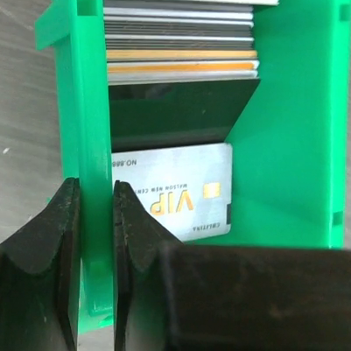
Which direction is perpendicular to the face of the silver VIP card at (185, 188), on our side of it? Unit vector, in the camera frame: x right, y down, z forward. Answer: (0.50, 0.21, -0.84)
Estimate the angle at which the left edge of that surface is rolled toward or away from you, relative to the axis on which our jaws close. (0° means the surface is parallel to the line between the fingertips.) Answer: 19° toward
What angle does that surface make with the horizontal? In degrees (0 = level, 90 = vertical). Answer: 13°
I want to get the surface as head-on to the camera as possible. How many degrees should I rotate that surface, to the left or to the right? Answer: turn it 33° left
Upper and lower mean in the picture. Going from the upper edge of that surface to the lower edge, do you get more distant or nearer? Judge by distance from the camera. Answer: more distant
